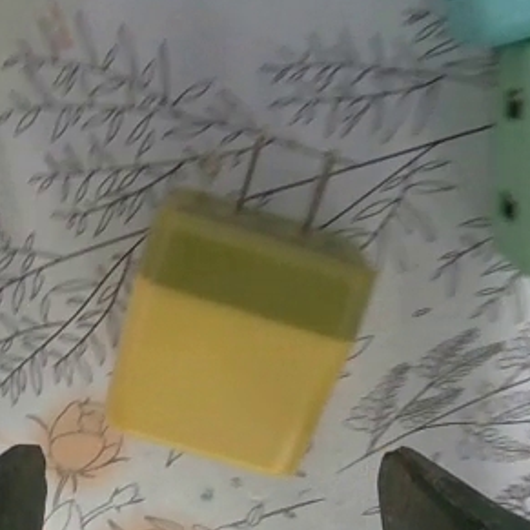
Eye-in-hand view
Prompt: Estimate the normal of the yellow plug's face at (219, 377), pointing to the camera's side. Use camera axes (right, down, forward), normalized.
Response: [0.01, 0.34, -0.94]

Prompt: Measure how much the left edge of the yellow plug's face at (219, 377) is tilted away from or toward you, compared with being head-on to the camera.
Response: 3 degrees away.

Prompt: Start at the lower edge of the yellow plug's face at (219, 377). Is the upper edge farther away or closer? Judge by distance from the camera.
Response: Closer.

